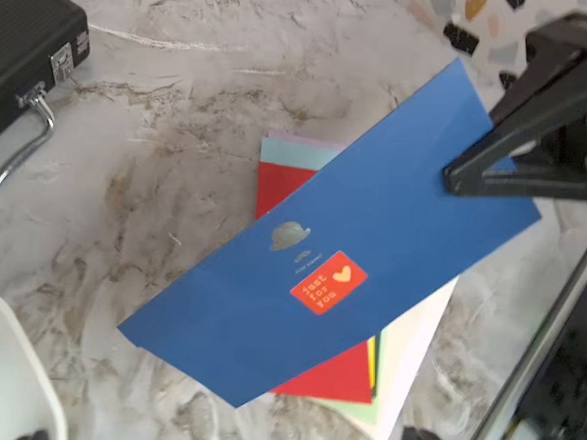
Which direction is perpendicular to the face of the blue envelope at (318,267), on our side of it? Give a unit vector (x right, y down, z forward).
x=0.17, y=0.57, z=-0.80
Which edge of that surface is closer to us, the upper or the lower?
upper
